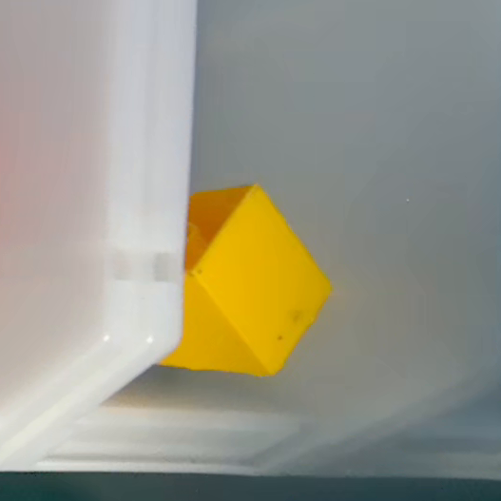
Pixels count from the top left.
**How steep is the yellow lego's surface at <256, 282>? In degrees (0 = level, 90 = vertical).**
0 degrees

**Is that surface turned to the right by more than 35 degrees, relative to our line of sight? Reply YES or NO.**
YES

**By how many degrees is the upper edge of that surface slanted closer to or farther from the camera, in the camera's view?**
0 degrees

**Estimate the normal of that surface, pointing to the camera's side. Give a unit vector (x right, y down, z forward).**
x=0.83, y=-0.03, z=-0.56

